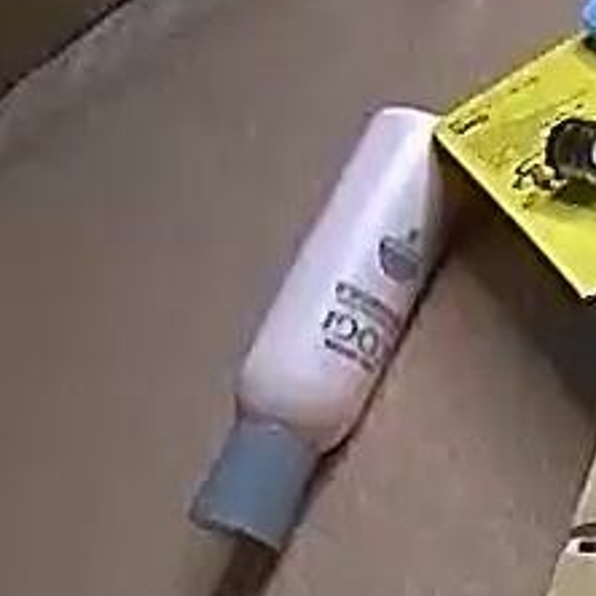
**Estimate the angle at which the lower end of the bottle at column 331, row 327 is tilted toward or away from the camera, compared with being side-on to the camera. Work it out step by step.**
Ends: lower column 235, row 540; upper column 435, row 120
Axis, upper to lower (right, down, forward): [-0.40, 0.90, -0.20]
Result: Toward the camera by 11°

